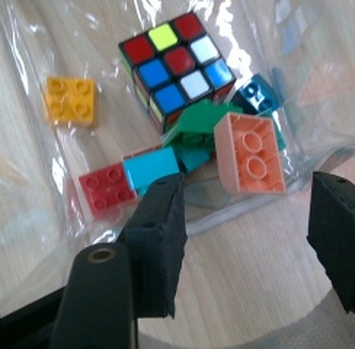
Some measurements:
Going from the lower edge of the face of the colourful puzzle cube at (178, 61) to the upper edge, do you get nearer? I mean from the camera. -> Nope.
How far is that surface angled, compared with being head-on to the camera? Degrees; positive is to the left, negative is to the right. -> -5
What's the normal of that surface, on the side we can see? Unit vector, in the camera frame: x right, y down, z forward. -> (0.07, -0.12, -0.99)
